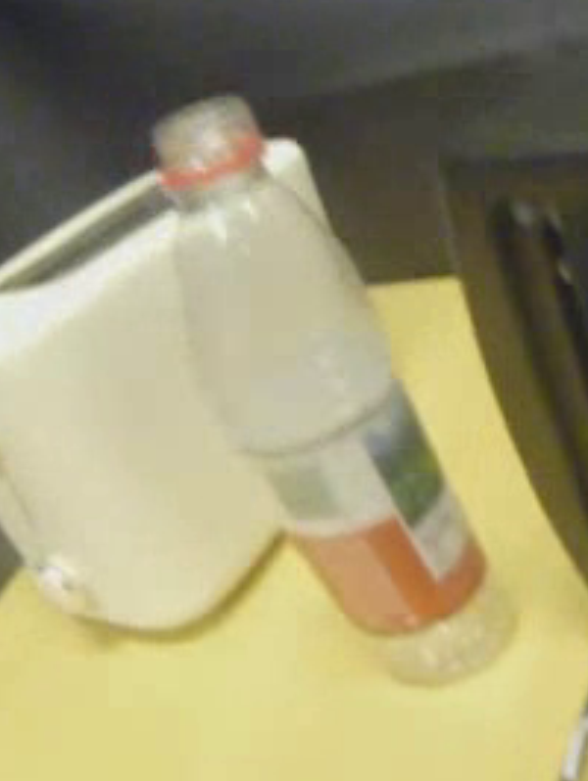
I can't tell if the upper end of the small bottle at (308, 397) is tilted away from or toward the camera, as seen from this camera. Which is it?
toward
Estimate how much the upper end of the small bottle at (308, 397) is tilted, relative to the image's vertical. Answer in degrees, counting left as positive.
25
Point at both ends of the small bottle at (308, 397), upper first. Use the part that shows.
(199, 104) and (467, 673)
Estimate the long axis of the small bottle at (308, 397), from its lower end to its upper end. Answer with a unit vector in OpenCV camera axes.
(-0.39, -0.87, -0.29)
